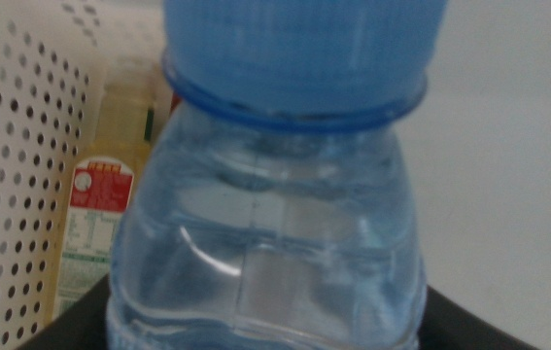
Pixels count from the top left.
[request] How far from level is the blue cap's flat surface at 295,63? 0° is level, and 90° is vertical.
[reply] 42°
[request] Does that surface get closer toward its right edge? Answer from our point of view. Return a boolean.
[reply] False
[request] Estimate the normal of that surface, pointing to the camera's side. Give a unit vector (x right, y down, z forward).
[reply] x=0.44, y=0.32, z=-0.84
